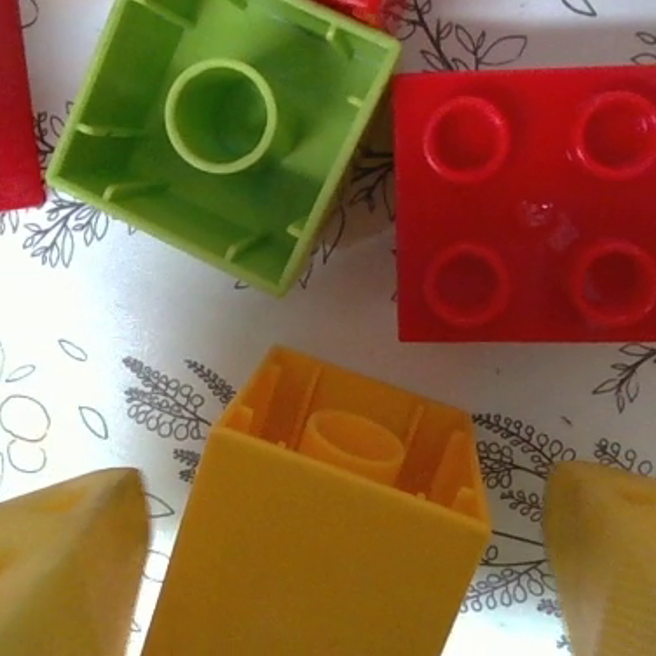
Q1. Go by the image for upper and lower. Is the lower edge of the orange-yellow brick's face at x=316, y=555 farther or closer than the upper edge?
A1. Farther

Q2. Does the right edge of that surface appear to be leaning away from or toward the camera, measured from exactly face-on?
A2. Toward

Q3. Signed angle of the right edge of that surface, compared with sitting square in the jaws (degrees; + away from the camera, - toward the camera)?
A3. -6

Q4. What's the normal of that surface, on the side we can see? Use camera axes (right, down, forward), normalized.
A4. (-0.12, 0.19, -0.97)

